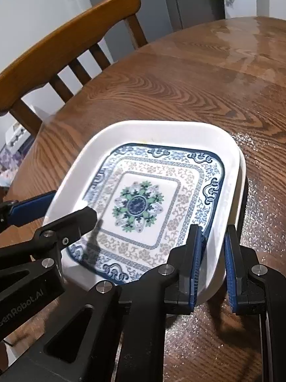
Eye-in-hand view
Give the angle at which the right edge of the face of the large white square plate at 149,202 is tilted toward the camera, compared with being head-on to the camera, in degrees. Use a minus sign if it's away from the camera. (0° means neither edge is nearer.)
26

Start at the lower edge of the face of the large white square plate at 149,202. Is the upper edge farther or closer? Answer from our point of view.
farther

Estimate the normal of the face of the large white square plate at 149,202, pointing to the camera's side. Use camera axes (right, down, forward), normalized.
[-0.42, -0.43, -0.80]

